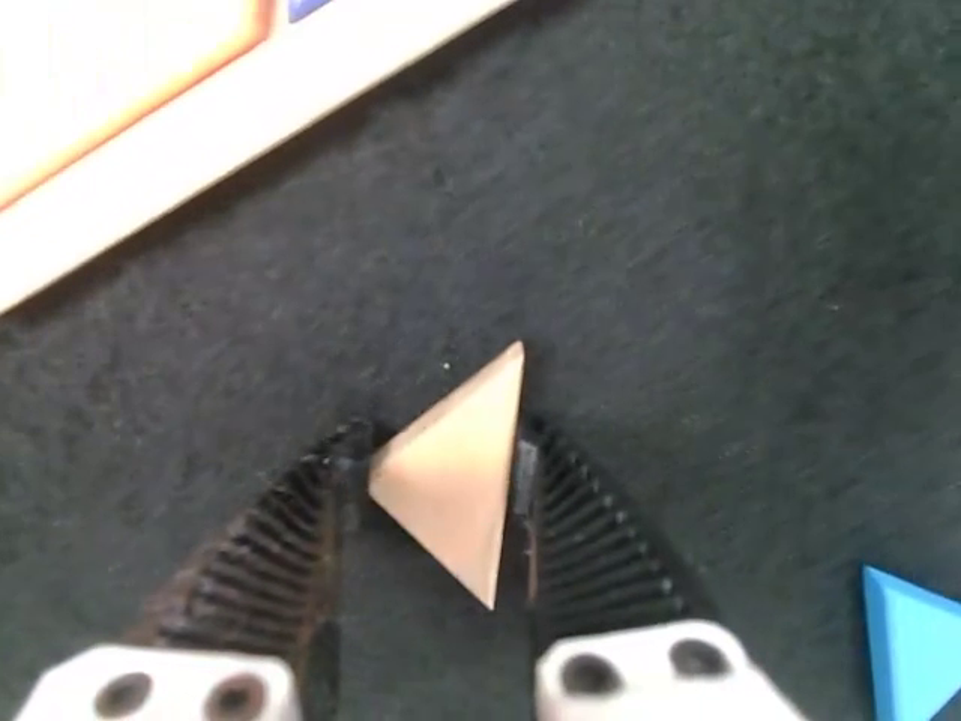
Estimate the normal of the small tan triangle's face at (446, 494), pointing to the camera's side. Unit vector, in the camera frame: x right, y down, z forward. [0.07, 0.31, -0.95]
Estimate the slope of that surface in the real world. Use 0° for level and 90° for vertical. 4 degrees
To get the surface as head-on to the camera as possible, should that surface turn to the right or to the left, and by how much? Turn it to the left by 1 degree
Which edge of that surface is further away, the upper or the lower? The lower edge
